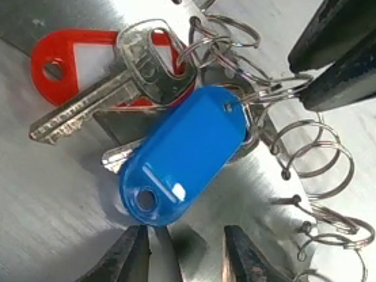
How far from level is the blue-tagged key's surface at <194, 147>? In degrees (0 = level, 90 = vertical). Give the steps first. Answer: Normal (right, down, forward): (0.43, -0.19, -0.88)
Up: (0.44, -0.20, -0.88)
Result: 1 degree.
